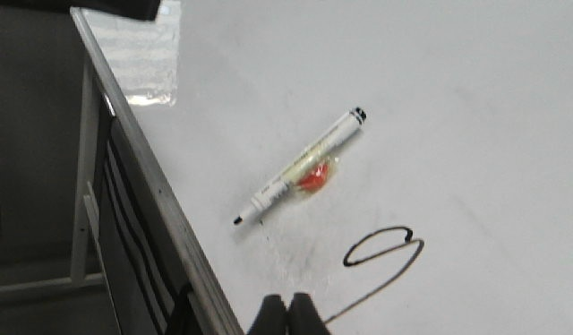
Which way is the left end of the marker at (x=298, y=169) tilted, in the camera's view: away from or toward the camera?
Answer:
toward
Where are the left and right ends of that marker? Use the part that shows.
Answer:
(x=235, y=225) and (x=363, y=111)
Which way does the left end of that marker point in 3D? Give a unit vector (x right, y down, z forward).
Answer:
[-0.74, 0.66, -0.15]
